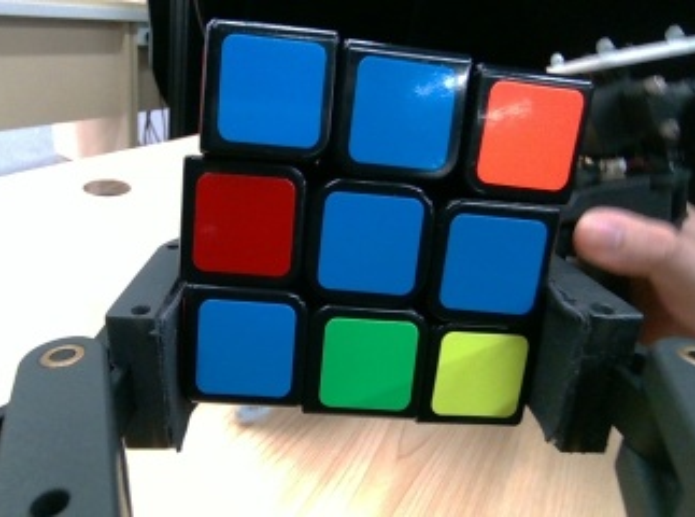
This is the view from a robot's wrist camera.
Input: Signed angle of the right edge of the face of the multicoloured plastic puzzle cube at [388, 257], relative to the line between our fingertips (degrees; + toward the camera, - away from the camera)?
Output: 0
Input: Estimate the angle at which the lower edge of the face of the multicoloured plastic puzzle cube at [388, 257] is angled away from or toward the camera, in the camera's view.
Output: away by 9 degrees
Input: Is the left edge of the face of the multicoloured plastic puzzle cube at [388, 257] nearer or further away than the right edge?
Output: nearer
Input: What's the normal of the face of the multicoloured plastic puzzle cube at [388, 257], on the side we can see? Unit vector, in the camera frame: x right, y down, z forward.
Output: (0.11, 0.16, -0.98)
